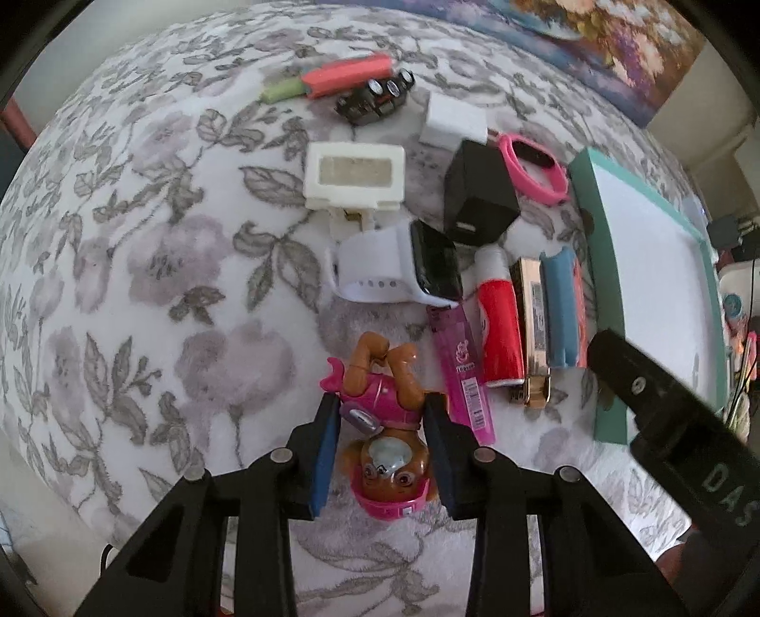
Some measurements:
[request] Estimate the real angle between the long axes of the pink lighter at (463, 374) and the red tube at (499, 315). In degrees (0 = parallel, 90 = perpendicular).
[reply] 17°
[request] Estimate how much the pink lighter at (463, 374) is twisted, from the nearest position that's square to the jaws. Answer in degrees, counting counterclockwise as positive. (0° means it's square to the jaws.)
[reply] 18
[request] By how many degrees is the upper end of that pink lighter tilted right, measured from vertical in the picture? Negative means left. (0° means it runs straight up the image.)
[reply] -17
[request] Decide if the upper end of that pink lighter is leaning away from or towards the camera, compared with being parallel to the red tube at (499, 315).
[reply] Towards the camera
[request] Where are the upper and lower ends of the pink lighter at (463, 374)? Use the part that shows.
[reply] (440, 302) and (483, 446)
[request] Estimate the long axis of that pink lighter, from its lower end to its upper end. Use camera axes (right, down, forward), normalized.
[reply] [-0.28, -0.93, 0.23]
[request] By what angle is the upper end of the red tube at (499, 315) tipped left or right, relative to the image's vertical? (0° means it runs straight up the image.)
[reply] Left by 7°
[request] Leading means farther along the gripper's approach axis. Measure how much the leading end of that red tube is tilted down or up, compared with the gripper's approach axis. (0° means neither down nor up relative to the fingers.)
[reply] Up by 59°
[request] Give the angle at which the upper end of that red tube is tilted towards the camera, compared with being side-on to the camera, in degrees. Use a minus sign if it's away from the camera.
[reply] -17
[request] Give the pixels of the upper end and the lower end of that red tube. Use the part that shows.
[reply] (488, 245) and (505, 386)
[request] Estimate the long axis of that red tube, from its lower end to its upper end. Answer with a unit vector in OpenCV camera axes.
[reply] [0.00, -0.94, 0.33]
